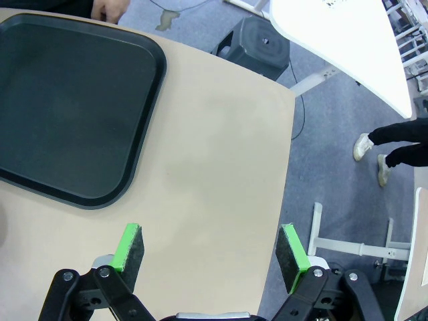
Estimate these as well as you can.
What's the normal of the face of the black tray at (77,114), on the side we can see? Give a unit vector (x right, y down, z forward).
(0.32, -0.16, -0.93)

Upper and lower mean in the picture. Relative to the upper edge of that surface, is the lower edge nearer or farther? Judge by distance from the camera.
nearer

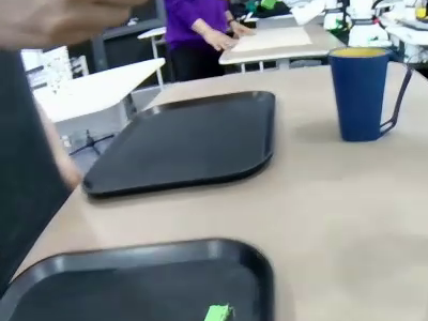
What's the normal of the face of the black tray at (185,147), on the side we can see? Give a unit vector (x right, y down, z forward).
(-0.20, -0.89, -0.40)

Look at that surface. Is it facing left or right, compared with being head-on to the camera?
left

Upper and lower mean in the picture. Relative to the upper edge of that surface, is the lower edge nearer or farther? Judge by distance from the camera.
nearer

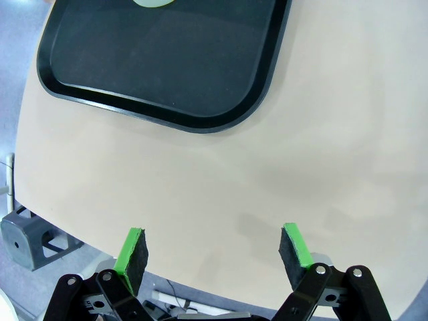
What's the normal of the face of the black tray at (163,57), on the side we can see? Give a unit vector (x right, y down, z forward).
(-0.12, 0.12, -0.99)

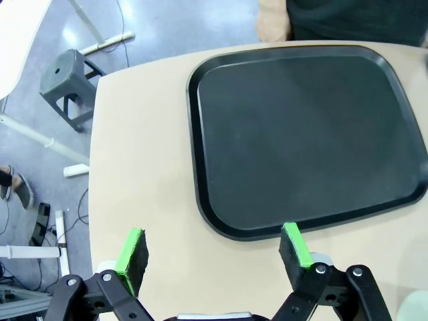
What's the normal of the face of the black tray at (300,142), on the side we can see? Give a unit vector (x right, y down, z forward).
(-0.11, -0.29, -0.95)

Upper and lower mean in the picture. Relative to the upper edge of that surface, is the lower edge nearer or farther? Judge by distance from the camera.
nearer

